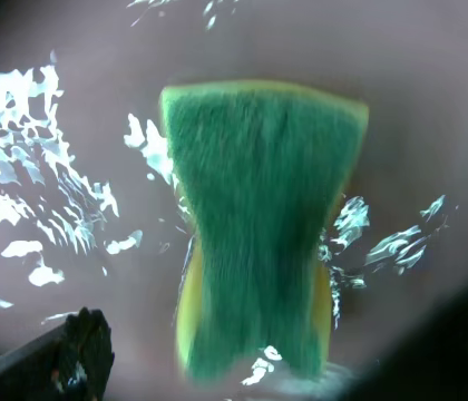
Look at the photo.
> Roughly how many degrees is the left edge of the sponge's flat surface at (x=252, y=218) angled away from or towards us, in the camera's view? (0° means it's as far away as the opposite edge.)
0°
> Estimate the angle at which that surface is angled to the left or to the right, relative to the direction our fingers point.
6° to the right
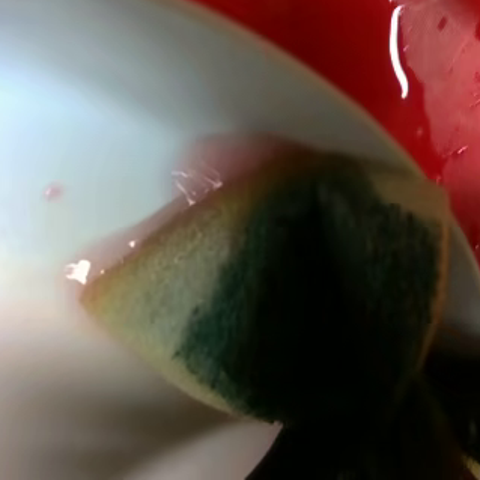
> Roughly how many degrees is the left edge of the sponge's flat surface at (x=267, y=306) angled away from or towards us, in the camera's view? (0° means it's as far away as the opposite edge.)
1° away from us
